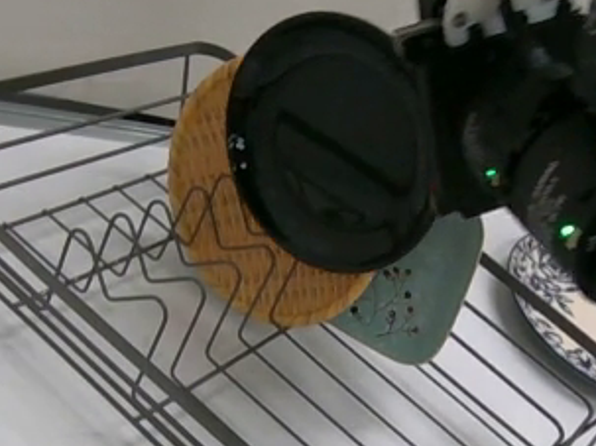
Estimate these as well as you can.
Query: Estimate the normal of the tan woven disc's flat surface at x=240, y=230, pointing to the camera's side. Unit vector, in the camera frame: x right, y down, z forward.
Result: [-0.59, 0.13, -0.80]
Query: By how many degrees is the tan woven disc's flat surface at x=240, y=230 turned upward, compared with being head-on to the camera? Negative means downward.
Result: -11
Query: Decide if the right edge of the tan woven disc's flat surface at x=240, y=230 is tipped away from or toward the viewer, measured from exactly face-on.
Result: Toward.
